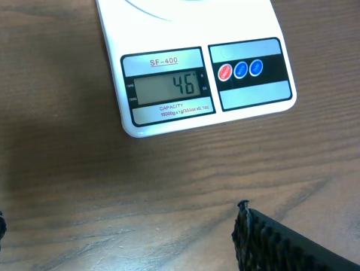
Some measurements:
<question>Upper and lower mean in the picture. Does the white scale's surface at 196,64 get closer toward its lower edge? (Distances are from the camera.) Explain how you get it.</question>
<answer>Normal (right, down, forward): (0.37, -0.12, -0.92)
Result: yep</answer>
